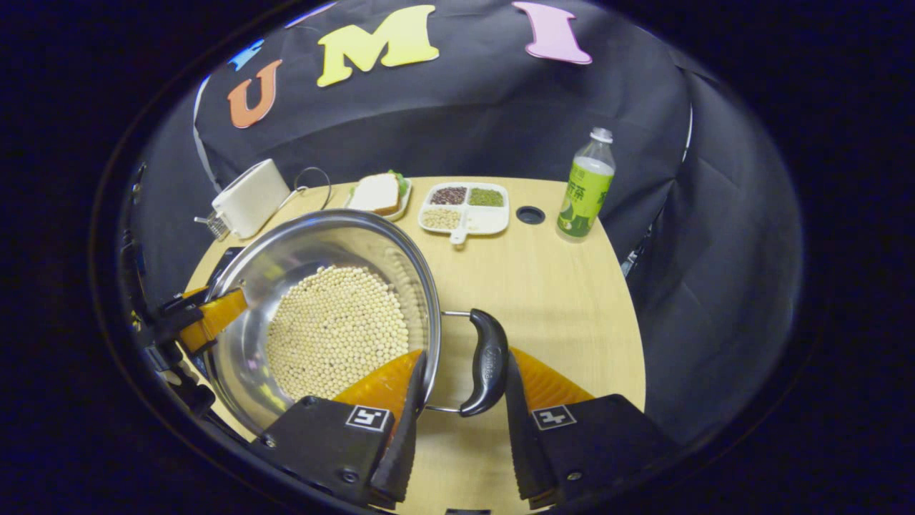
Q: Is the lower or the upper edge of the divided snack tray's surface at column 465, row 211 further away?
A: The upper edge
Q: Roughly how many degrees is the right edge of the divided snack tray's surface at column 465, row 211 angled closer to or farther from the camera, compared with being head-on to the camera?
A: 6° closer to the camera
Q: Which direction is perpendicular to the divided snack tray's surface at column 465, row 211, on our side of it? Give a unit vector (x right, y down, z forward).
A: [-0.09, -0.60, -0.79]
